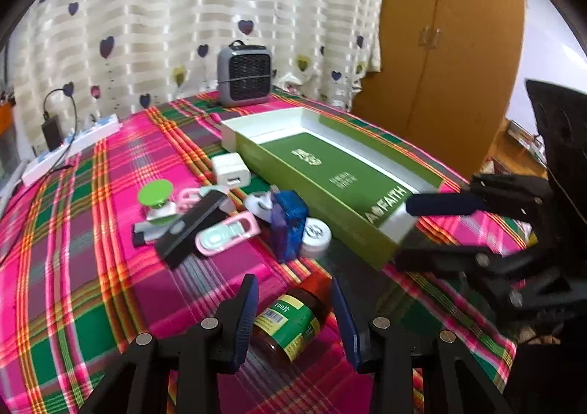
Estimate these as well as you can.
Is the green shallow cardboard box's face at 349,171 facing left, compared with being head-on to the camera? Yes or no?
No
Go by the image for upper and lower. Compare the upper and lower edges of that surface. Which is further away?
Upper
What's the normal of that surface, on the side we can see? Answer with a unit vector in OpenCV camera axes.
[0.09, -0.73, -0.67]
